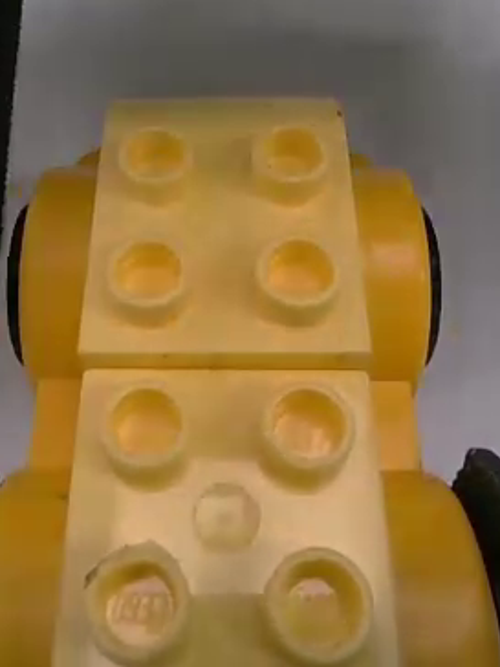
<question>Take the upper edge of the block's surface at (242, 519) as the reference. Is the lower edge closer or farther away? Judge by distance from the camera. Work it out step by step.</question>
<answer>Normal (right, down, forward): x=0.06, y=-0.46, z=-0.89
Result: Closer.</answer>
